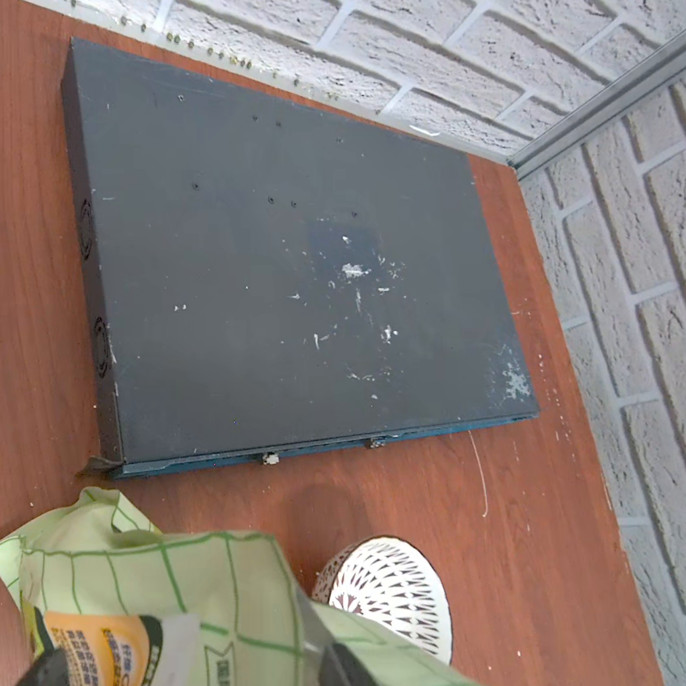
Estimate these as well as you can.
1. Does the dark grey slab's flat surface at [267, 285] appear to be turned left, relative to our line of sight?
No
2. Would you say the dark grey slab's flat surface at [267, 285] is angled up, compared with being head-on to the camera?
Yes
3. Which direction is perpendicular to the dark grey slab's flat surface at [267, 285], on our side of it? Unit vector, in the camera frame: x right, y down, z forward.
[0.65, -0.33, -0.68]
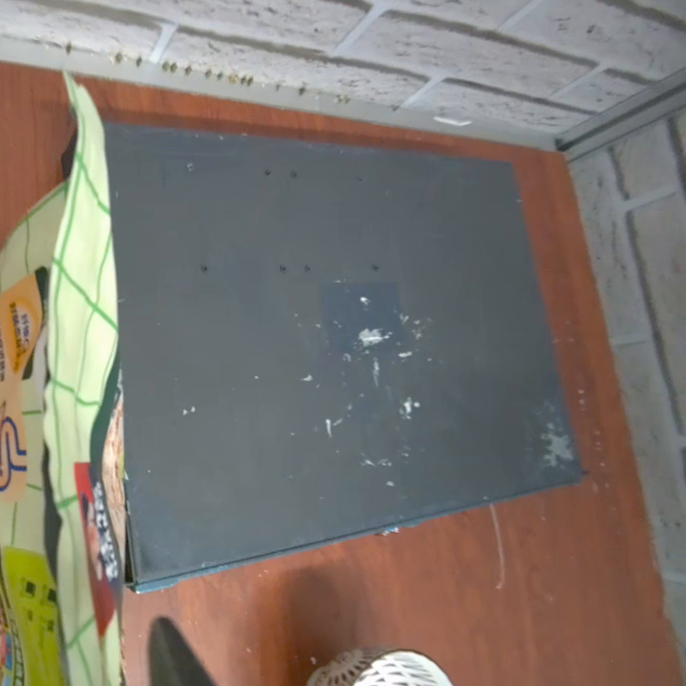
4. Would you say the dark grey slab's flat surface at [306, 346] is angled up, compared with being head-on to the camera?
Yes
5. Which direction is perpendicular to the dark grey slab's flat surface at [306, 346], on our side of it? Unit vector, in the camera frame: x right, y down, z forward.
[0.73, -0.22, -0.65]
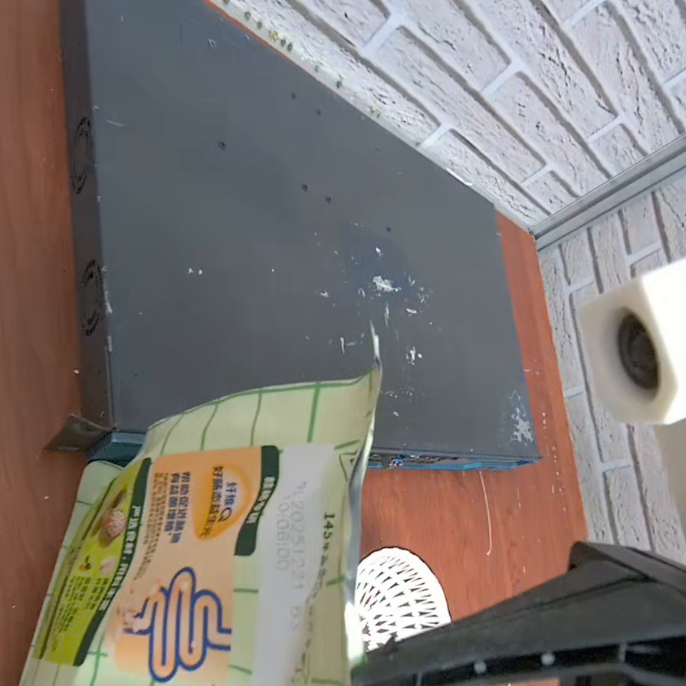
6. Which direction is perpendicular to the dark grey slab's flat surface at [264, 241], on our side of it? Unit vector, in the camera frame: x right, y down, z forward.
[0.65, -0.36, -0.67]
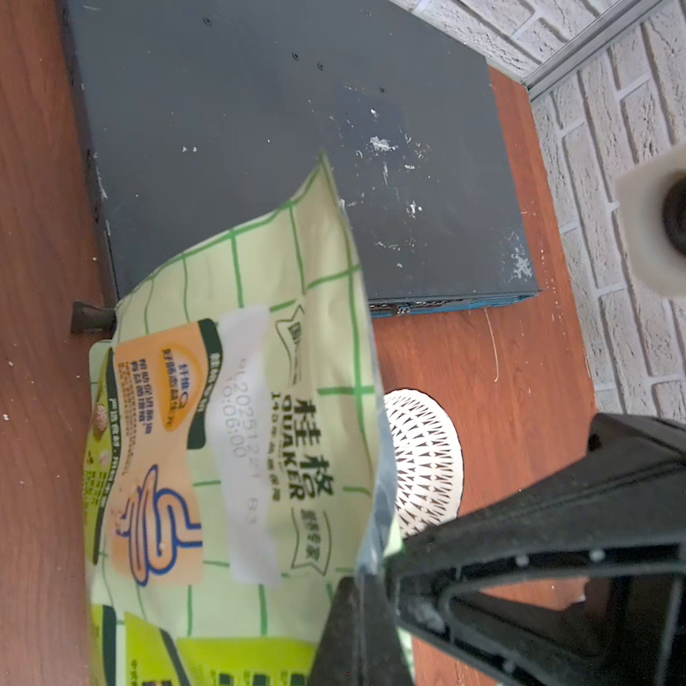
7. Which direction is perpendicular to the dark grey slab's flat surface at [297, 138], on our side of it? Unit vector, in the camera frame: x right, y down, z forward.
[0.54, -0.21, -0.81]
